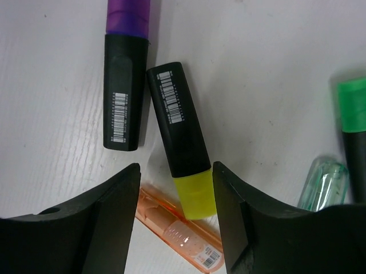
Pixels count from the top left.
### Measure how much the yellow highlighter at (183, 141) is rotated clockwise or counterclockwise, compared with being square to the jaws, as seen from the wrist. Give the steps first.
Ends: upper (166, 64); lower (200, 218)
Axis, lower to upper (right, down, forward): [-0.21, -0.97, -0.11]
Fingers: [0.00, -0.76, 0.65]
Result: 15° counterclockwise

